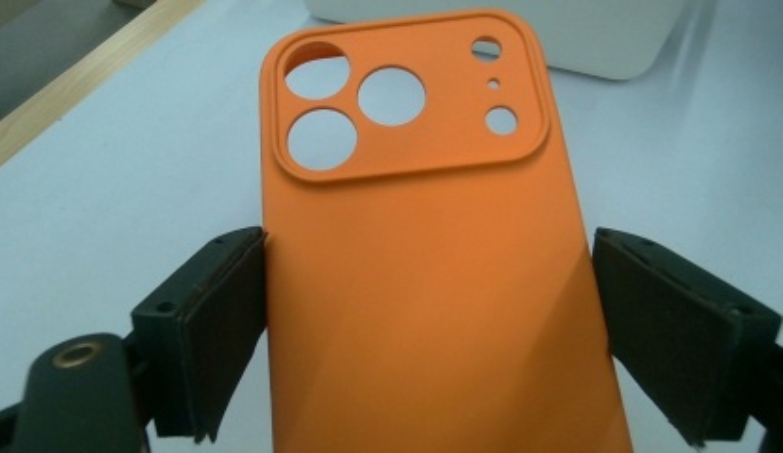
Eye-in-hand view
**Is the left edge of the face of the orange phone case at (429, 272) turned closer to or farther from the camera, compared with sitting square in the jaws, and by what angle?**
Farther by 2°.

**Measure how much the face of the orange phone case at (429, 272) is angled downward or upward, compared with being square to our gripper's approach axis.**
Up by 30°.

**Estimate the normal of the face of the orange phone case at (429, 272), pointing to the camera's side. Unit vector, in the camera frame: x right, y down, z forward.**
x=-0.01, y=-0.21, z=-0.98

